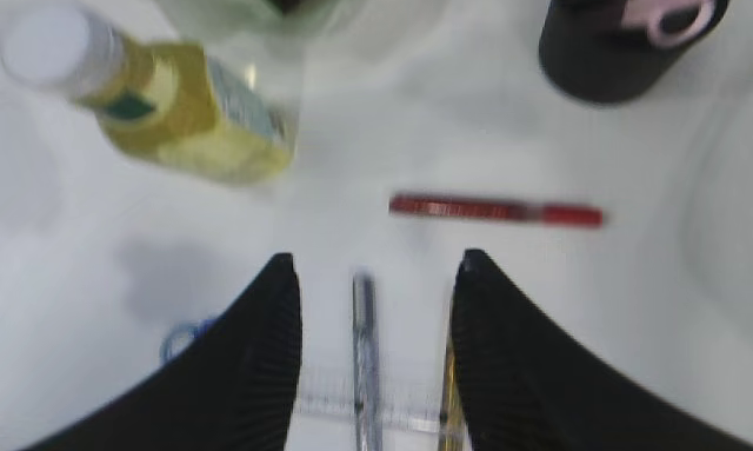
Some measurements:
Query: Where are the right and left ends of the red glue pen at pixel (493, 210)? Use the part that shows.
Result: (606, 218) and (389, 202)
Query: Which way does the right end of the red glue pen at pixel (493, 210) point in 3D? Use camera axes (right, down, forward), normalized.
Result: [0.97, 0.08, -0.21]
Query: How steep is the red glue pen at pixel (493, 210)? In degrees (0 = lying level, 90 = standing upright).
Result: 1 degree.
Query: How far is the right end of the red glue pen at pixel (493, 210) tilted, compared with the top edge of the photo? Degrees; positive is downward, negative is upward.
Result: 4
